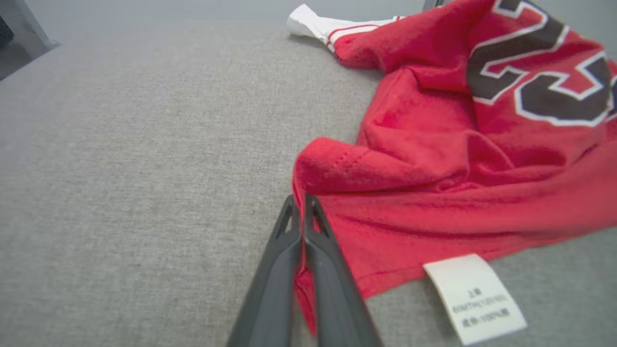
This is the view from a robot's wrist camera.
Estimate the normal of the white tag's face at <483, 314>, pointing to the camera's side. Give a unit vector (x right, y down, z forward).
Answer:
(-0.20, -0.60, -0.78)
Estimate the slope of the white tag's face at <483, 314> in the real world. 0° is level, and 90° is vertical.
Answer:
12 degrees
